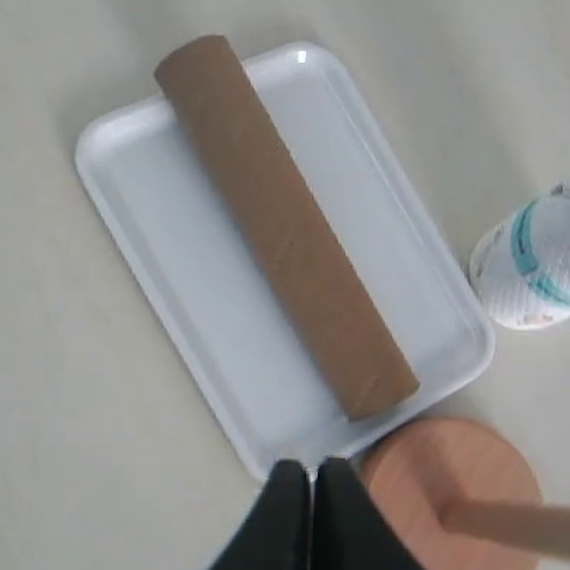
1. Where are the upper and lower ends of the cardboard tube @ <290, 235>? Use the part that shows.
<185, 45> and <387, 409>
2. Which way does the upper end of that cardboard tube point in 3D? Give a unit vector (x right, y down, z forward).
(-0.48, -0.87, 0.06)
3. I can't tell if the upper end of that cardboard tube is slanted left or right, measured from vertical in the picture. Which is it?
left
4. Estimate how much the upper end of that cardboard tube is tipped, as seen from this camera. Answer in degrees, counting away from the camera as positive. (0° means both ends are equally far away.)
7
